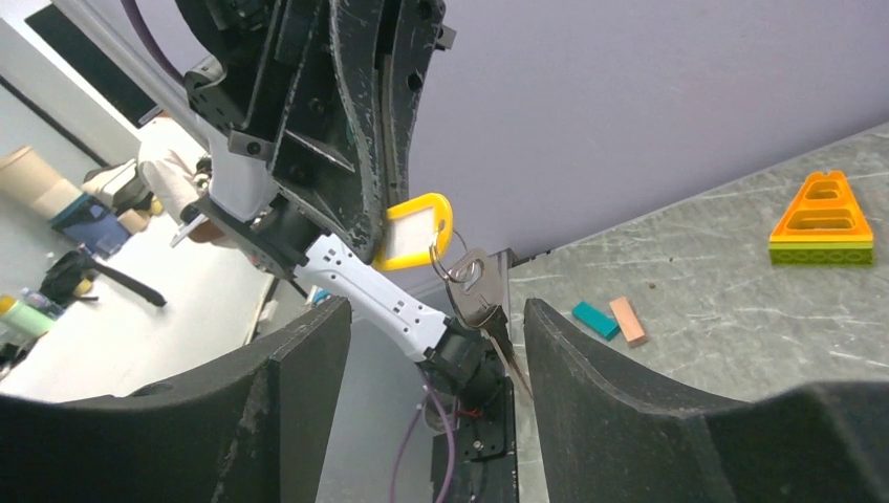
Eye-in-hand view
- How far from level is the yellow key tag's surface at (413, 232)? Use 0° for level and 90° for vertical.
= 35 degrees
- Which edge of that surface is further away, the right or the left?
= The left edge
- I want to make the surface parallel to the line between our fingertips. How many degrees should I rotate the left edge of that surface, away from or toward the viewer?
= Turn it toward the viewer by 48 degrees
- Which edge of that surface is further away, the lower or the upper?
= The upper edge
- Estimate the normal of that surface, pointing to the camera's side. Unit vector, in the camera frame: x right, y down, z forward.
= (-0.76, -0.13, -0.64)
